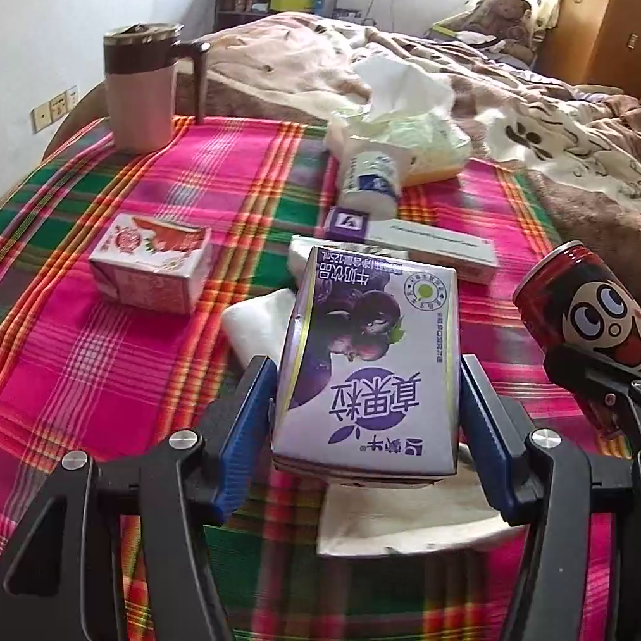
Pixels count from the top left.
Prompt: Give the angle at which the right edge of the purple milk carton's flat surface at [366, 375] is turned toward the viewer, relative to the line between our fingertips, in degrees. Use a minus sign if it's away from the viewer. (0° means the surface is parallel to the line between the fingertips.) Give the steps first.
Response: Normal (right, down, forward): x=0.04, y=-0.47, z=-0.88
Line between the fingertips: x=0.99, y=0.01, z=-0.10
Result: -7

